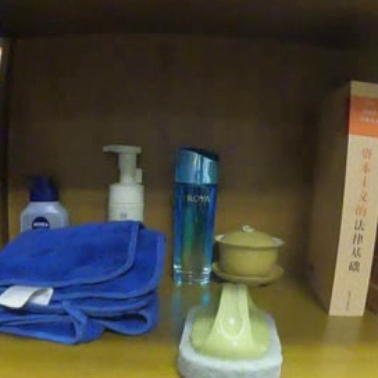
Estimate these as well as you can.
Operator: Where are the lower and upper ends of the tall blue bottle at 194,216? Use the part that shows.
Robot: 191,285 and 197,148
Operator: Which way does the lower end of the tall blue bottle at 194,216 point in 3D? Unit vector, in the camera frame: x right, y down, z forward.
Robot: (-0.04, 0.99, 0.14)
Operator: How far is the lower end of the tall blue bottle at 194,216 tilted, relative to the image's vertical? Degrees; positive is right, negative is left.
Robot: -3
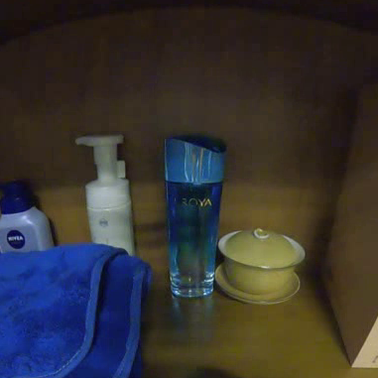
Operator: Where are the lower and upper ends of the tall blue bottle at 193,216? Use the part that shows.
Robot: 190,297 and 199,135
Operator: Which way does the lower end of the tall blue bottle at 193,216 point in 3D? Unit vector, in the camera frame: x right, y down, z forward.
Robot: (-0.03, 0.94, 0.33)
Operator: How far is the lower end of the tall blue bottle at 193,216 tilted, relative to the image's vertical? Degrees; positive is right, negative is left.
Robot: -3
